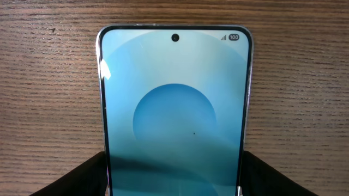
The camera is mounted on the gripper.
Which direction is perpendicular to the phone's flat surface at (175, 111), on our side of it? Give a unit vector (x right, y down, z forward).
(0.03, 0.24, -0.97)
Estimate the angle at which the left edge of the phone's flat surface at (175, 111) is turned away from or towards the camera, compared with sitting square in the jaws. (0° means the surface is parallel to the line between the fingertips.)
2 deg towards the camera
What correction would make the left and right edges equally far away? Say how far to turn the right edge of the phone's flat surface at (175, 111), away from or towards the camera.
turn it 2 deg towards the camera
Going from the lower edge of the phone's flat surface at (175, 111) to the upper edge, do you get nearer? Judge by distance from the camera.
yes
